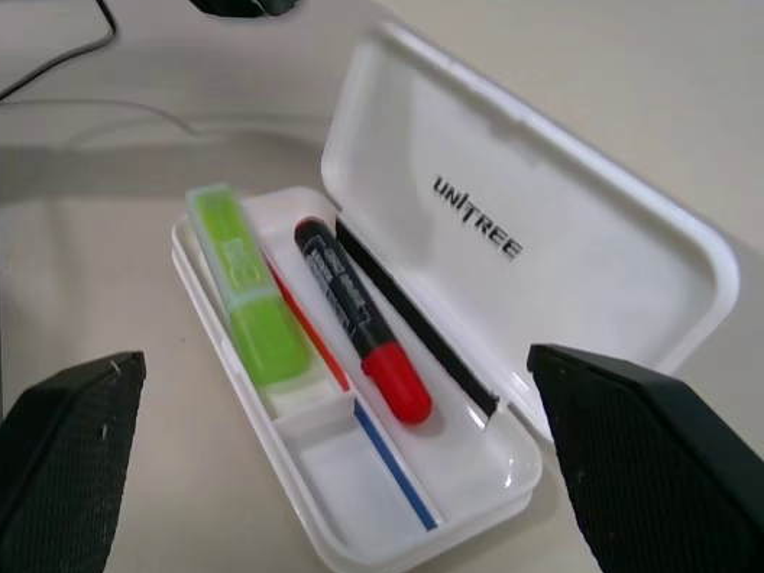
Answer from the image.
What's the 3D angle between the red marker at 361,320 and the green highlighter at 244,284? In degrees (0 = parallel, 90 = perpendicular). 9 deg
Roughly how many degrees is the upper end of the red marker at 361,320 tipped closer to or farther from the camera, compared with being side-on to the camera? farther by 39 deg
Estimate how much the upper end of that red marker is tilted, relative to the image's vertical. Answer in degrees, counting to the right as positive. -31
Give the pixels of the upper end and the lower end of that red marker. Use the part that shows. 302,221 and 422,421
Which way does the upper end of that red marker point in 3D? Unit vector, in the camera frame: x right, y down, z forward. [-0.44, -0.65, 0.62]
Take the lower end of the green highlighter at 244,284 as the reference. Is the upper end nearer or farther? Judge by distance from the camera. farther
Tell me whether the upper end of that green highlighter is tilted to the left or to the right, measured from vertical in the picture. left
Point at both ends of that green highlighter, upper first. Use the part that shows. 203,186 and 285,380
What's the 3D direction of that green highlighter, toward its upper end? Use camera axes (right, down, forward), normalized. [-0.44, -0.75, 0.50]
